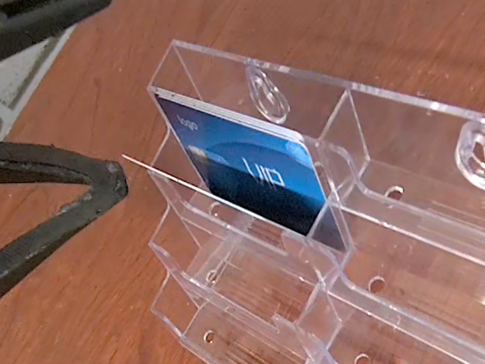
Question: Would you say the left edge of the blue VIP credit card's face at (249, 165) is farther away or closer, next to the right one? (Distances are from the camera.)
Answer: farther away

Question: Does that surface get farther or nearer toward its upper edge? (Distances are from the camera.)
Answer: nearer

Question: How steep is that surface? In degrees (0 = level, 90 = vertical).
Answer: 75°

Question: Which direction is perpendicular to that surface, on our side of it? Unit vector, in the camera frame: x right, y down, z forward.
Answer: [-0.67, 0.63, -0.40]

